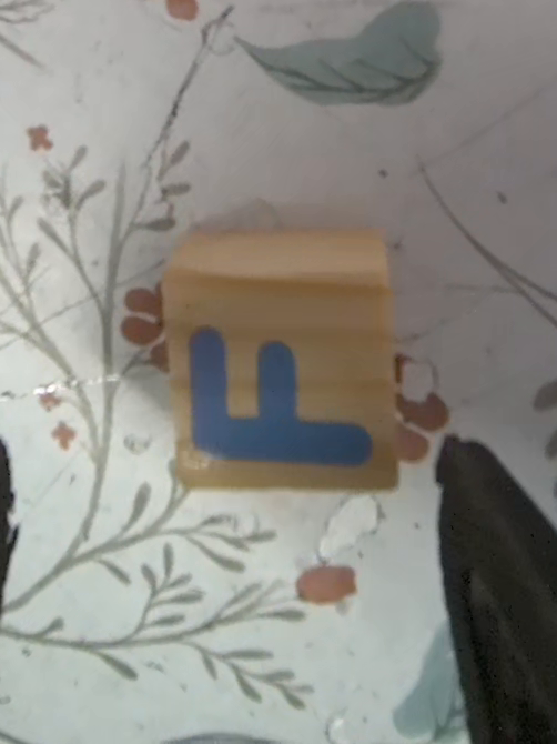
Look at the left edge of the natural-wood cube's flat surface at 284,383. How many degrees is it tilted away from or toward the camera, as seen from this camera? away by 3 deg
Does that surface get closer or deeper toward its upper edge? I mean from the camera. closer
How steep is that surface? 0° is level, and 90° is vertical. 2 deg
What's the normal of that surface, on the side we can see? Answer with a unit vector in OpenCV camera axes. x=-0.05, y=0.46, z=-0.89
